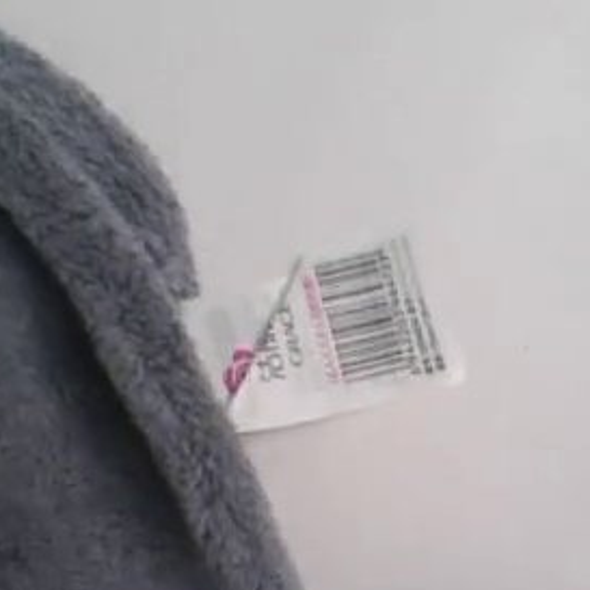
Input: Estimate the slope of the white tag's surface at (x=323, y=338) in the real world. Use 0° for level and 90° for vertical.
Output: 1°.
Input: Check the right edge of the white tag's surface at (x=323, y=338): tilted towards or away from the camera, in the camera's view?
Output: Towards.
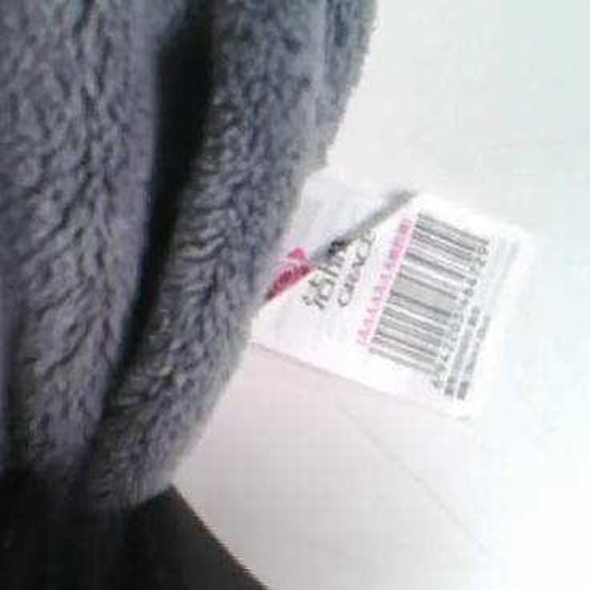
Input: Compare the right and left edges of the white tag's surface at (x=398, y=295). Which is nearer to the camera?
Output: Left.
